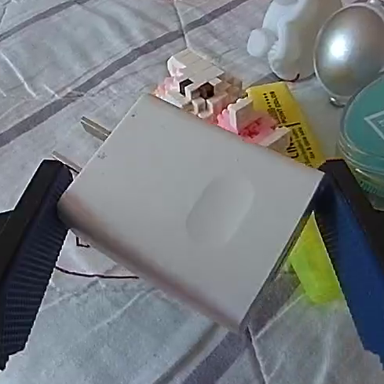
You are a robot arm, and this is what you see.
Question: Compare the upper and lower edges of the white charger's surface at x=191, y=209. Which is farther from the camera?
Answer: upper

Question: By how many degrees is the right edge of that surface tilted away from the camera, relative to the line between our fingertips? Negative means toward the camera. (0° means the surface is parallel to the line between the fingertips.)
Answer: -6

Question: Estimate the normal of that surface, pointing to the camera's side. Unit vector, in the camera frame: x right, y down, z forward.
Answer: x=-0.09, y=-0.35, z=-0.93

